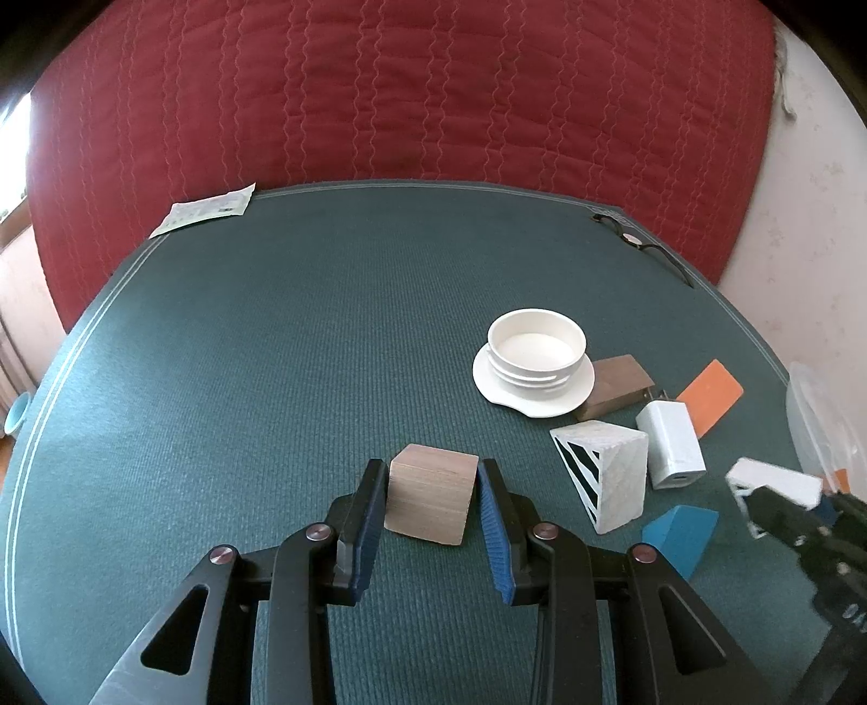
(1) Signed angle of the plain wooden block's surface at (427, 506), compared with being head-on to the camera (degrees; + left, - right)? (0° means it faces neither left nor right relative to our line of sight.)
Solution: 13
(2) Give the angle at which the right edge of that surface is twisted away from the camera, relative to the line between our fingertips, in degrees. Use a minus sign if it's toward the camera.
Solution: -11
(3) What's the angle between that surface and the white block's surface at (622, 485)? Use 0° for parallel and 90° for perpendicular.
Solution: 23 deg.
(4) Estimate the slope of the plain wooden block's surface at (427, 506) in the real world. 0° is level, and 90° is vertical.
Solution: 48 deg.
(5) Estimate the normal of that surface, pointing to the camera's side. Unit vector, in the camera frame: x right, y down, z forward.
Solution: [-0.19, -0.02, -0.98]
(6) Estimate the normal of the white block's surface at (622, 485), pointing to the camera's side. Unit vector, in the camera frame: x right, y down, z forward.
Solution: [0.21, -0.04, -0.98]
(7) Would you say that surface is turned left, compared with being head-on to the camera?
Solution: No.
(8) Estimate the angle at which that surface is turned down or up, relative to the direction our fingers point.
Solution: 13 deg up.
